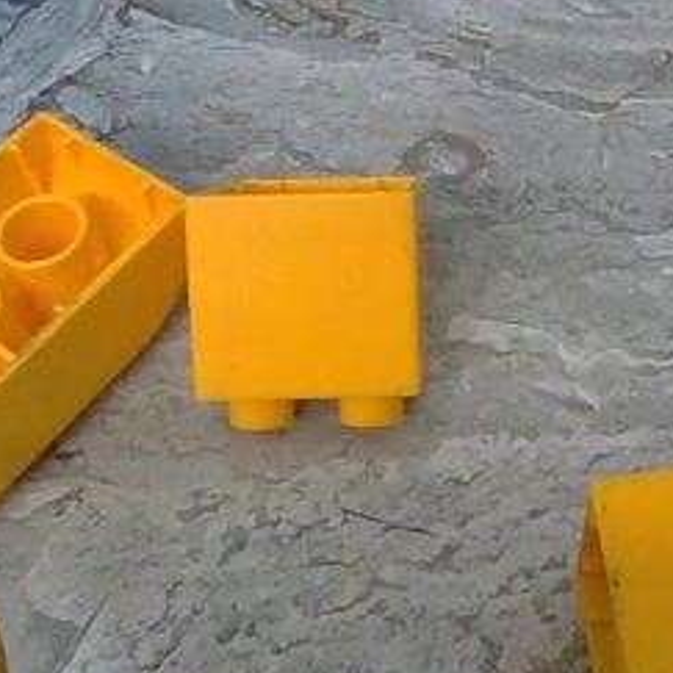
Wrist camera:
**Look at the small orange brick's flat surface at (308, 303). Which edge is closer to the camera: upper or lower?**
Upper.

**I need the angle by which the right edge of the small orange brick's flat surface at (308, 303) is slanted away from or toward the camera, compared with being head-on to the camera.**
10° toward.

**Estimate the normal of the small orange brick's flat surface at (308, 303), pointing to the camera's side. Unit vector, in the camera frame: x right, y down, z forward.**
(-0.14, 0.20, -0.97)

